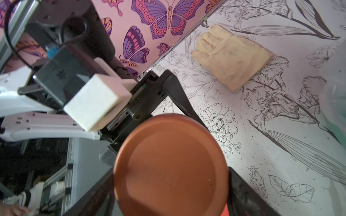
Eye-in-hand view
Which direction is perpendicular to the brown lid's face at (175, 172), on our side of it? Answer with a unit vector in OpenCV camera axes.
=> x=-0.03, y=-0.03, z=-1.00
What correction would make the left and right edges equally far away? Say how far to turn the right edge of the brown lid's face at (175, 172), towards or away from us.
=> Turn it away from us by 1 degree.
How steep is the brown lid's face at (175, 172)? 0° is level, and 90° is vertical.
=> 33 degrees.
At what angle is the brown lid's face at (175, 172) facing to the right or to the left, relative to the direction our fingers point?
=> To the left by 4 degrees.
